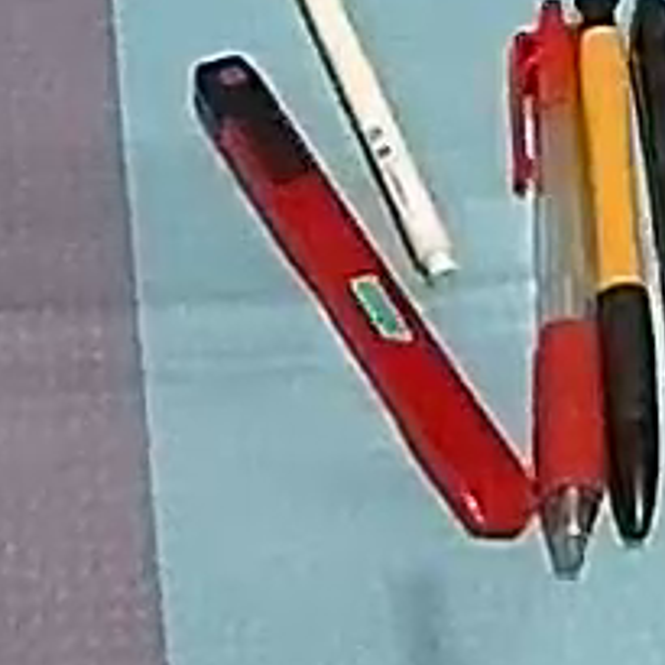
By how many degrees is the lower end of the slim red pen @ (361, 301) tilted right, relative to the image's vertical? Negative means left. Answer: 34
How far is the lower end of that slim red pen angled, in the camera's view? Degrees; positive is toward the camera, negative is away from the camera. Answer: 30
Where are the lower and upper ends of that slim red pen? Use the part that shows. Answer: (521, 537) and (203, 60)
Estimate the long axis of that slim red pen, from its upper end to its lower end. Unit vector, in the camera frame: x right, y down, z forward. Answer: (0.46, 0.75, -0.48)
